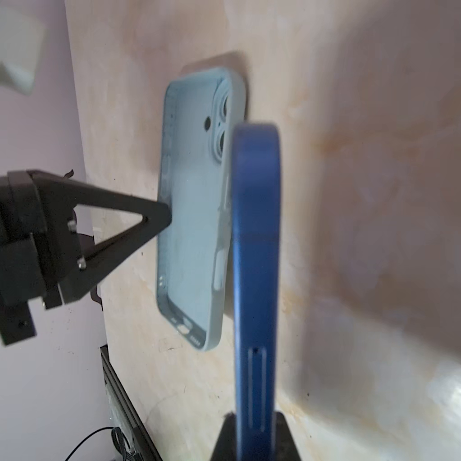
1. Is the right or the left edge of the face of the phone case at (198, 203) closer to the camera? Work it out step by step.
Normal (right, down, forward): x=-0.79, y=0.06, z=-0.61
Result: the right edge
